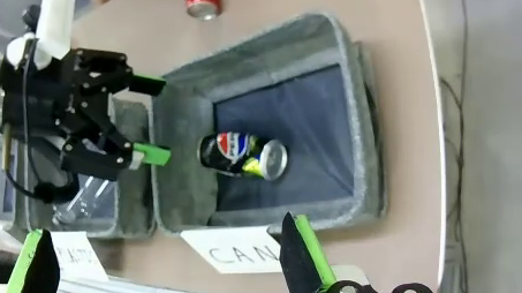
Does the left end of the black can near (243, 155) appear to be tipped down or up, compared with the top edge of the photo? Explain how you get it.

Ends: left (199, 147); right (287, 163)
Result: Up.

